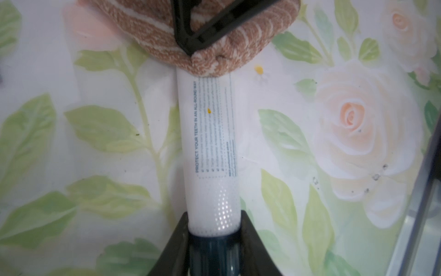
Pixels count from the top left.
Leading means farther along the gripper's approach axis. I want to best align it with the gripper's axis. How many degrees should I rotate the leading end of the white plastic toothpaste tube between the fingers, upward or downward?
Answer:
turn it 46 degrees down
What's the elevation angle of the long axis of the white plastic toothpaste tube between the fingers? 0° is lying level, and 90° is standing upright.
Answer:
6 degrees
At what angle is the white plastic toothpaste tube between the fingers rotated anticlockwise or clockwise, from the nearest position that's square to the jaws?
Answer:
6 degrees anticlockwise
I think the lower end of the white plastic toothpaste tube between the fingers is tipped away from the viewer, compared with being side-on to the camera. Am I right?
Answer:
no
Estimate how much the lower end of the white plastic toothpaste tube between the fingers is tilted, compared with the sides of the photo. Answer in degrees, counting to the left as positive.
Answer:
-4
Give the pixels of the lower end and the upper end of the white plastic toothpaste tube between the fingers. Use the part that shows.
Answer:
[214, 237] and [203, 67]
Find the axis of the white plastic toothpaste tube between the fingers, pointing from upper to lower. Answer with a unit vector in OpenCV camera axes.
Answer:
x=0.09, y=0.96, z=-0.27
